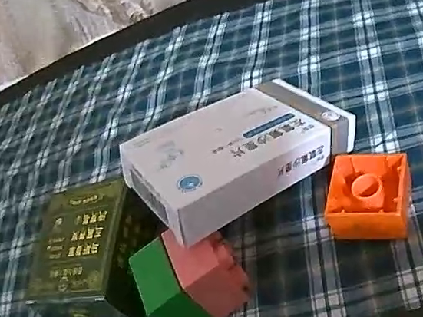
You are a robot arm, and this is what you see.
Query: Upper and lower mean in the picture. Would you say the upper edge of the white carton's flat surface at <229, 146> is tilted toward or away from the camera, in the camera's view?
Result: Away.
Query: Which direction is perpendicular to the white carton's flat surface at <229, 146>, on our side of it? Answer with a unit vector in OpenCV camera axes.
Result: (-0.14, -0.84, -0.53)
